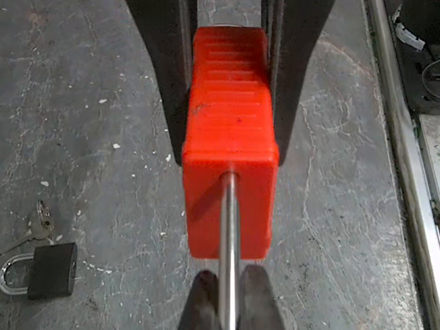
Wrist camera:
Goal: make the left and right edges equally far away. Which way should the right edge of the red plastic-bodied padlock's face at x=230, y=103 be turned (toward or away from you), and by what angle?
Turn it toward me by 2°.

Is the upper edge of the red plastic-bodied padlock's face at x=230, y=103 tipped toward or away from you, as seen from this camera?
Away from me.

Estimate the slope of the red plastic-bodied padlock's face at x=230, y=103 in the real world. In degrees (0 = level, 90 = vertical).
9°.

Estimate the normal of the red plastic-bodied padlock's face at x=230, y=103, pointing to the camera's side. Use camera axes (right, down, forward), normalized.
(0.01, -0.64, -0.77)

